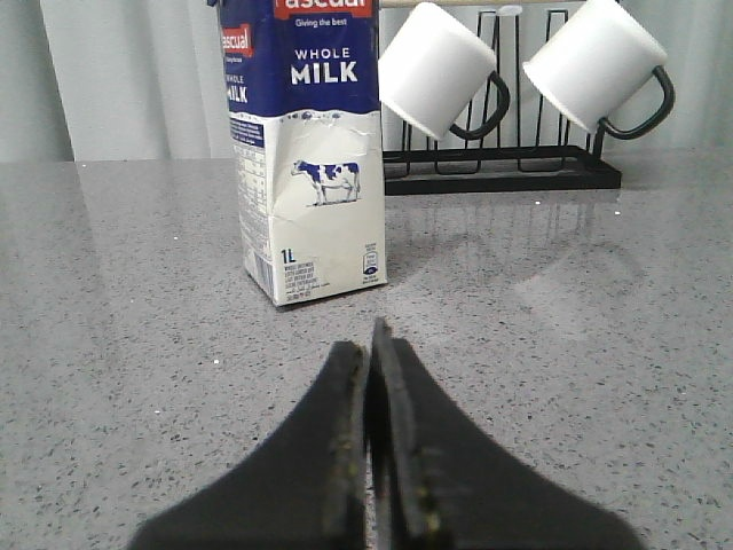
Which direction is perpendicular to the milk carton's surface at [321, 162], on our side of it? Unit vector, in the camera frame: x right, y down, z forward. [0.37, 0.37, -0.86]
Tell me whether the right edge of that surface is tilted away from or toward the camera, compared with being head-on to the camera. away
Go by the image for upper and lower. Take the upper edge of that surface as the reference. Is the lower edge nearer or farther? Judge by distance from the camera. farther
